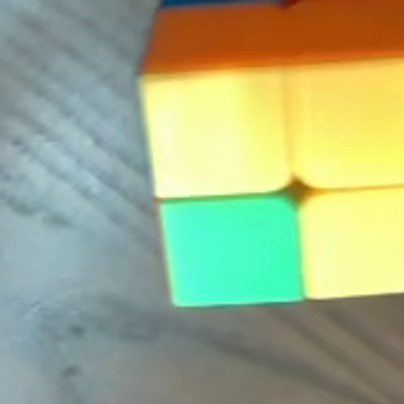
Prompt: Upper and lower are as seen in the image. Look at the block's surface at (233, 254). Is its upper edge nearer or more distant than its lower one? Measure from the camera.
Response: Nearer.

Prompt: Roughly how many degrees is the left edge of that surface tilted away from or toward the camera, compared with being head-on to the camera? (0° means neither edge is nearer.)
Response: 0 degrees.

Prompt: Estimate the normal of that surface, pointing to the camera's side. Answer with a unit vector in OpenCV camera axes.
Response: (-0.04, 0.59, -0.81)

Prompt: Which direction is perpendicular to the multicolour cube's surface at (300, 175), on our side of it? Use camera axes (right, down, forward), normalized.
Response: (-0.06, 0.61, -0.79)

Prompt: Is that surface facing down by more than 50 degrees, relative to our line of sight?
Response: No.

